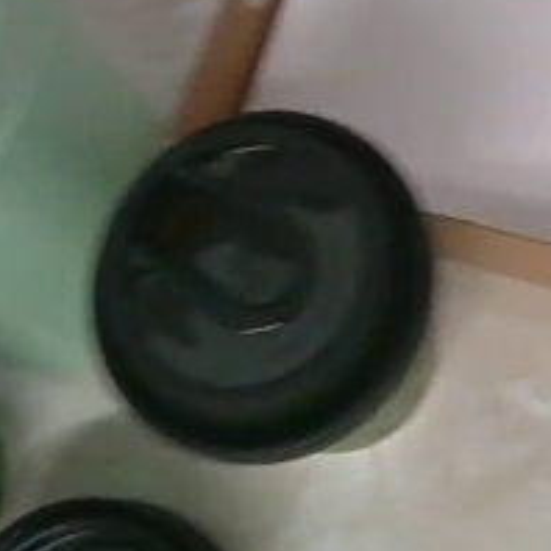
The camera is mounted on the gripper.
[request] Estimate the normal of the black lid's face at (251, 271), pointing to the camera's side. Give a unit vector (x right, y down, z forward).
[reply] (-0.24, -0.24, -0.94)
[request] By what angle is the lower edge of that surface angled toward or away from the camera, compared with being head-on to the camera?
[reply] 15° toward
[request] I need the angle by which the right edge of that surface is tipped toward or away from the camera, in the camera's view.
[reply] 15° toward
